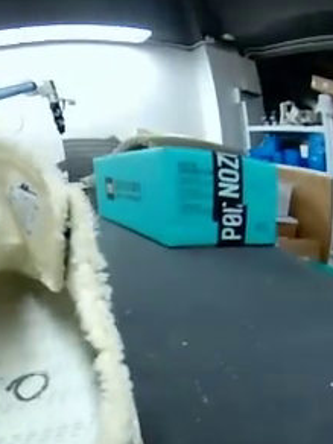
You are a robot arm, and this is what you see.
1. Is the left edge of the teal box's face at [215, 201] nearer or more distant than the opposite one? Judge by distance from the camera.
Nearer
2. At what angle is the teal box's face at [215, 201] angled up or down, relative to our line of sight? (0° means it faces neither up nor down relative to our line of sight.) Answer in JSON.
{"direction": "down", "degrees": 8}
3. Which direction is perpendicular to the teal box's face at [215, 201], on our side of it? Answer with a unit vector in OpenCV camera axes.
(0.46, 0.16, -0.87)
